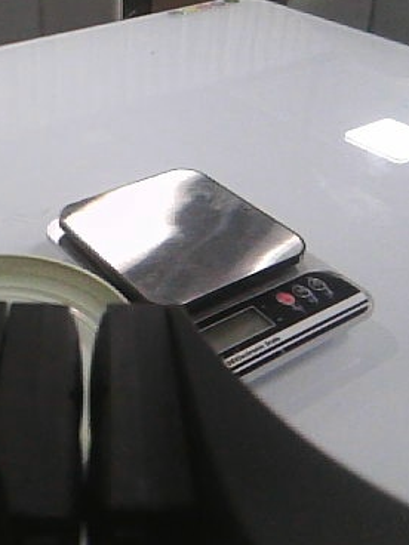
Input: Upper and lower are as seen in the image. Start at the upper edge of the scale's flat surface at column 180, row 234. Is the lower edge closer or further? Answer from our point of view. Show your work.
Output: Normal (right, down, forward): x=0.10, y=-0.79, z=-0.60
Result: Closer.
